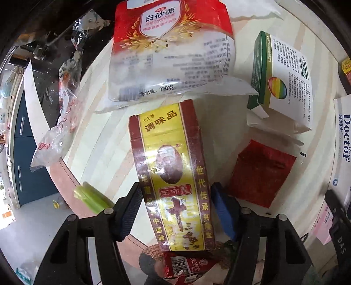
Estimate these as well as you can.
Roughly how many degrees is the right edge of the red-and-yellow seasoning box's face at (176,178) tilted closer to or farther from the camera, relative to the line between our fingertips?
13 degrees closer to the camera

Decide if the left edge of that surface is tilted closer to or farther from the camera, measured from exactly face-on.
farther from the camera

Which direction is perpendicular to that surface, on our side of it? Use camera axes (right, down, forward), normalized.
[-0.23, 0.03, -0.97]

